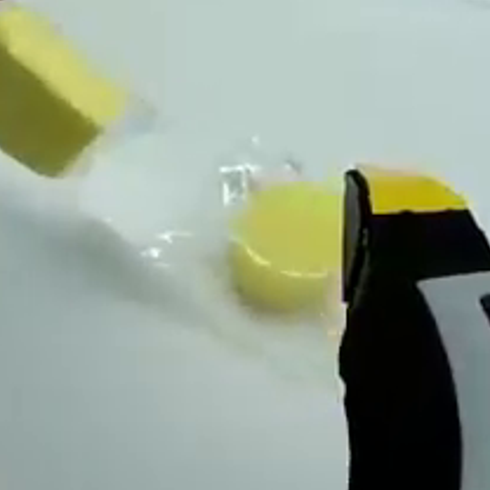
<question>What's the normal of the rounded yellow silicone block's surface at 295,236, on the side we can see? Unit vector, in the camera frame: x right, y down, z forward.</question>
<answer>x=-0.04, y=-0.48, z=-0.87</answer>
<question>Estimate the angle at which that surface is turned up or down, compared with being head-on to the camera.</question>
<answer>30° up</answer>
